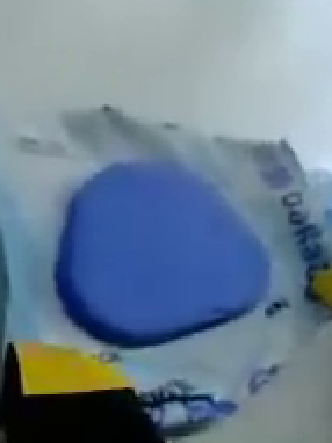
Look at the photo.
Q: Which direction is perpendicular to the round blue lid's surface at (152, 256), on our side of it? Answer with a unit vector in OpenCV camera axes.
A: (0.62, -0.44, -0.65)
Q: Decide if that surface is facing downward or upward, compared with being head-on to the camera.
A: up
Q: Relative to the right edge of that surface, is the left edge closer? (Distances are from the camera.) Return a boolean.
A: true
